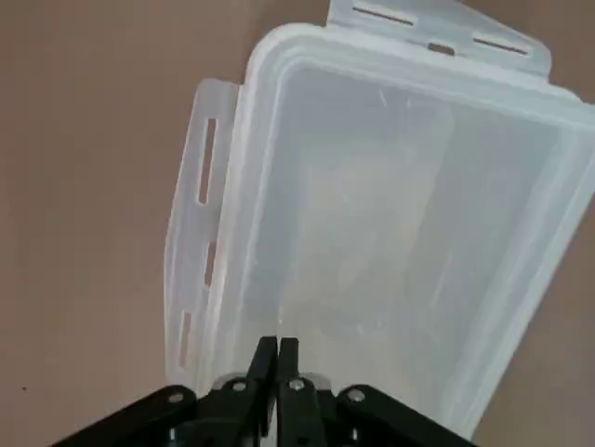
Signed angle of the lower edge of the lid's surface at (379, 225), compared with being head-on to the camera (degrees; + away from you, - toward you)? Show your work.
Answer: Normal (right, down, forward): x=-0.02, y=0.29, z=-0.96
Result: 18
